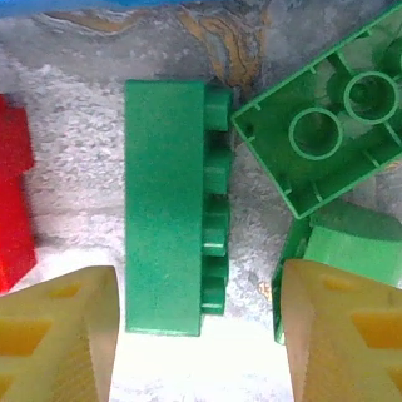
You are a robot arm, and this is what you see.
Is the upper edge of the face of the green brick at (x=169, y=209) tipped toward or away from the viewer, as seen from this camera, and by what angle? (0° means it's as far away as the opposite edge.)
Toward by 18°
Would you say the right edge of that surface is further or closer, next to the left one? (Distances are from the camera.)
Closer
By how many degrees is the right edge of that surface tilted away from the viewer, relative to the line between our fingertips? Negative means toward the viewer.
-6
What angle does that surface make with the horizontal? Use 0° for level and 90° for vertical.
1°
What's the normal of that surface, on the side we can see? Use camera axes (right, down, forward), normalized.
[-0.11, 0.30, -0.95]
